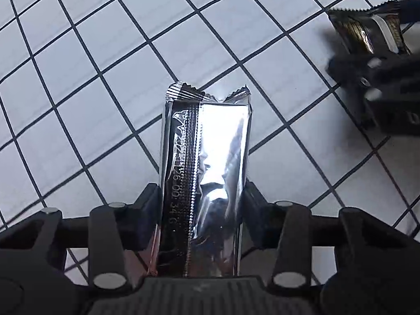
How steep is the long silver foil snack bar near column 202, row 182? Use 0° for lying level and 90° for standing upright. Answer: 3°
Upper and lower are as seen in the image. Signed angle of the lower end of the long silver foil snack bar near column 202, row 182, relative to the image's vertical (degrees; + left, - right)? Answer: 3
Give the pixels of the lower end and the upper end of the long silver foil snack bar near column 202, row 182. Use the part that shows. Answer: column 196, row 278 and column 208, row 84
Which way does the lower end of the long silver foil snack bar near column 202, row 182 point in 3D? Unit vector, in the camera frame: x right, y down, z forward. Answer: x=-0.06, y=1.00, z=-0.05
